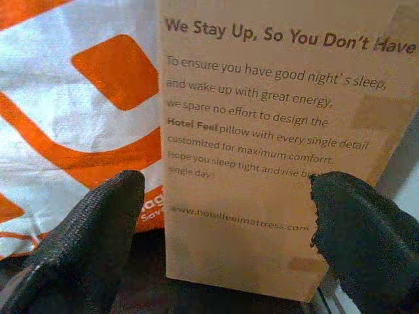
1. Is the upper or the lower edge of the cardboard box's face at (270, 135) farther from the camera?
Lower.
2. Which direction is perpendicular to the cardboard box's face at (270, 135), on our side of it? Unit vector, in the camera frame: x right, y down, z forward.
x=-0.14, y=0.55, z=-0.83
